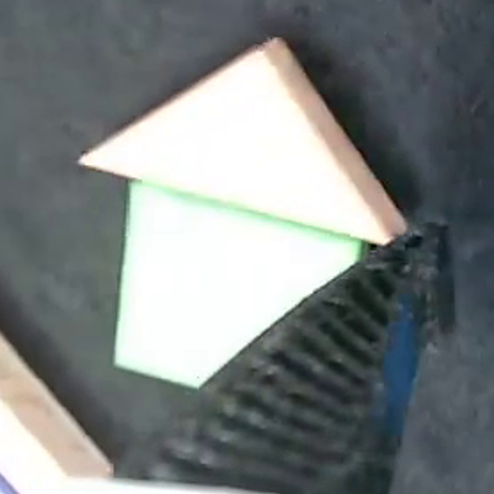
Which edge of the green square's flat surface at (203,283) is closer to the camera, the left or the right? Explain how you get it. Normal (right, down, forward): [-0.36, 0.48, -0.80]
Result: Right
